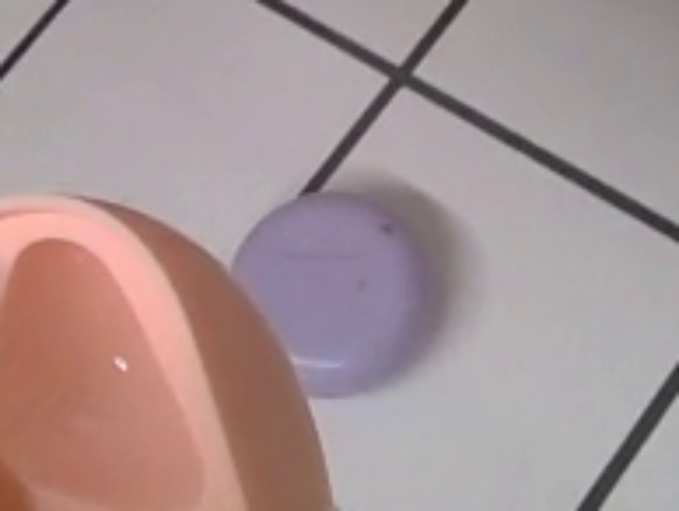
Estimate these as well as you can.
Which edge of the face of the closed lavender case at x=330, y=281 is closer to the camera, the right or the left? right
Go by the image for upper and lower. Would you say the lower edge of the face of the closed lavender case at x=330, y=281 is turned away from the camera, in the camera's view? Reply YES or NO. NO
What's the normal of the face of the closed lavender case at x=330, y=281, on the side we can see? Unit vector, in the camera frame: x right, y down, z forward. x=-0.23, y=-0.34, z=-0.91
